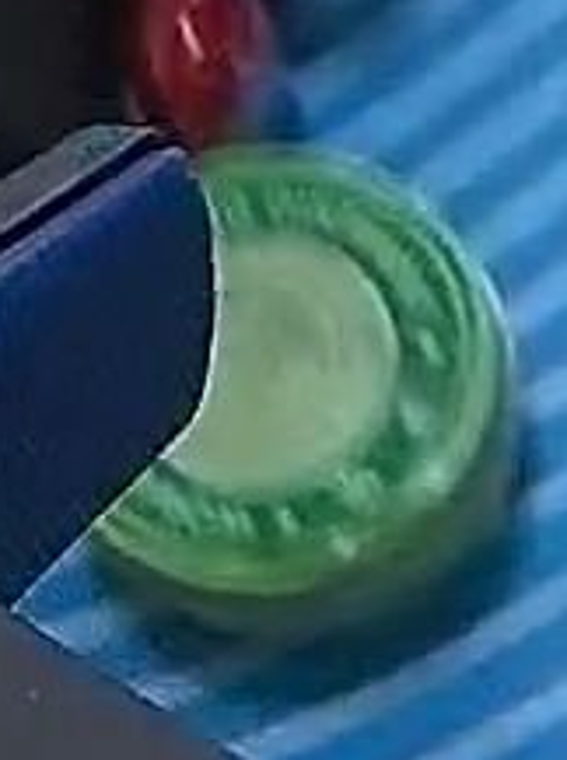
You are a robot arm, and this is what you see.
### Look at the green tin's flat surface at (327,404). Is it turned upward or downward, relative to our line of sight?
Up

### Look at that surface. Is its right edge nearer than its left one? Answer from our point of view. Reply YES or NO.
YES

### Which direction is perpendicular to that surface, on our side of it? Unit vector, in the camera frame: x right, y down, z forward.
(-0.23, -0.40, -0.89)

